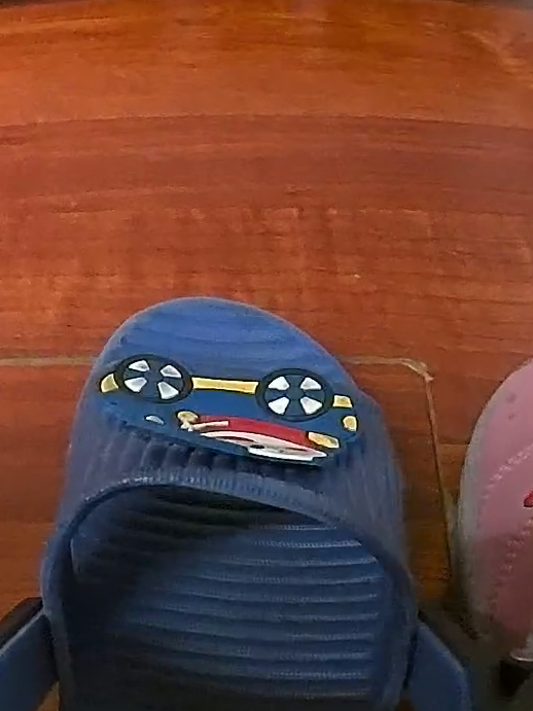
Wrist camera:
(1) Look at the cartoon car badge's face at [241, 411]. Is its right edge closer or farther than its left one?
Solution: farther
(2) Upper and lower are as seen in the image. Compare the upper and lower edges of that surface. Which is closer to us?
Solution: lower
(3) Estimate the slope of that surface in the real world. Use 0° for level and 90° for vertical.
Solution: 22 deg
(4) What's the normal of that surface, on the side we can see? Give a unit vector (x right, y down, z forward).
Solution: x=0.11, y=-0.86, z=-0.50
